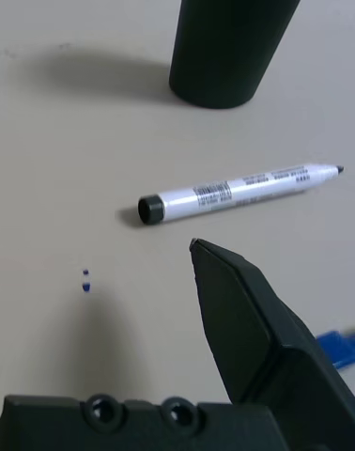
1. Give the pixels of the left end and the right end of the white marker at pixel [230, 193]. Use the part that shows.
[139, 213] and [343, 169]
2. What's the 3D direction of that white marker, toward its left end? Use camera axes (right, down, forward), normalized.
[-0.89, 0.20, -0.41]
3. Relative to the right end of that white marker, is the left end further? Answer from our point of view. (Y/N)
N
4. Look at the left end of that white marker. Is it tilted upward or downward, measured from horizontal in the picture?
downward
